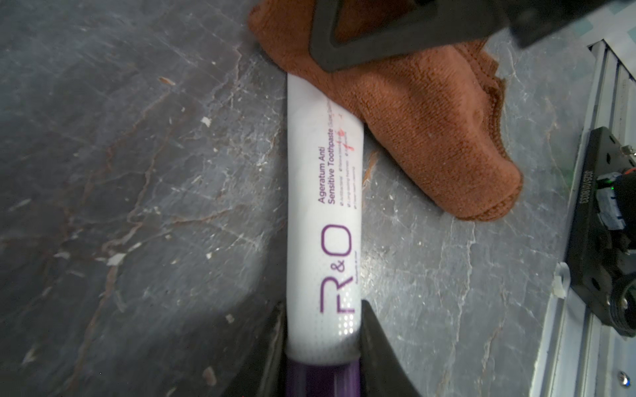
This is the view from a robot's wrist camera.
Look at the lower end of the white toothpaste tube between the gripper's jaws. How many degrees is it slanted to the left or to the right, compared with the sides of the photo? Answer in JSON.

{"direction": "none", "degrees": 0}

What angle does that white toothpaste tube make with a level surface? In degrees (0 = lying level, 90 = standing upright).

10 deg

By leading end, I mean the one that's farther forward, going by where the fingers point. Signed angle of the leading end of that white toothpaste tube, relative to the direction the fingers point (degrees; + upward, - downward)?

37

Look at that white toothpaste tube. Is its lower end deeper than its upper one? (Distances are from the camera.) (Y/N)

N

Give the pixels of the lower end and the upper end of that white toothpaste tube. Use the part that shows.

324,396 and 324,73

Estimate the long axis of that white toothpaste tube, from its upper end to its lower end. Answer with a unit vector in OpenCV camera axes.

(-0.01, 0.91, -0.42)

